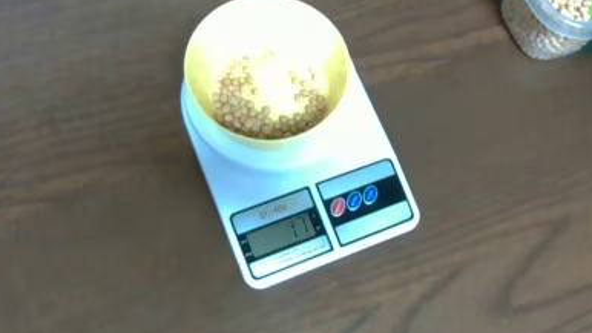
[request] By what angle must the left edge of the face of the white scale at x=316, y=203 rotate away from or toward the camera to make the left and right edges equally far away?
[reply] Turn it away from the camera by 7°.
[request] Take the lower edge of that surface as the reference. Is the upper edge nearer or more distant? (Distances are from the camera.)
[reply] More distant.
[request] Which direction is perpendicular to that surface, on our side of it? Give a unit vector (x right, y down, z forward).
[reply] x=0.07, y=-0.30, z=-0.95
